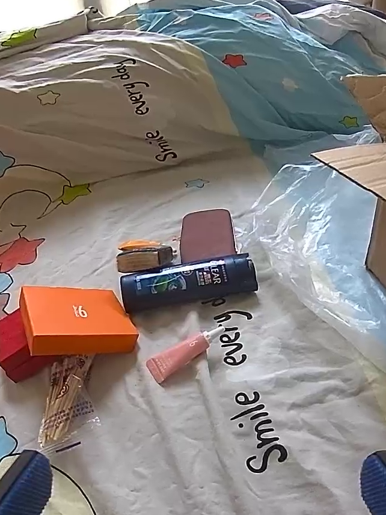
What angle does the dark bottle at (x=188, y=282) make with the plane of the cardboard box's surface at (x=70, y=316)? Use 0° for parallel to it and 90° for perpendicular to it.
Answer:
30 deg
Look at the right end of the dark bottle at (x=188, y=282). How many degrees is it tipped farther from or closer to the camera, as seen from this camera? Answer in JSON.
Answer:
{"direction": "farther", "degrees": 4}
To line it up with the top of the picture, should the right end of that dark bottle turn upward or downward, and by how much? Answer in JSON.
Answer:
{"turn": "down", "degrees": 11}
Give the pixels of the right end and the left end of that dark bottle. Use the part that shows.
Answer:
(x=255, y=270) and (x=121, y=296)
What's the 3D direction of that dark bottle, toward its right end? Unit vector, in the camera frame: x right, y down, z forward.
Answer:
x=0.98, y=-0.18, z=0.09
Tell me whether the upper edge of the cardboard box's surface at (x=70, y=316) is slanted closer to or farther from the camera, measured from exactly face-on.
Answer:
farther
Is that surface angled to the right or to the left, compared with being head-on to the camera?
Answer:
right
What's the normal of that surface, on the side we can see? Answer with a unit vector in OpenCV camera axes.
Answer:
x=0.39, y=-0.85, z=-0.35
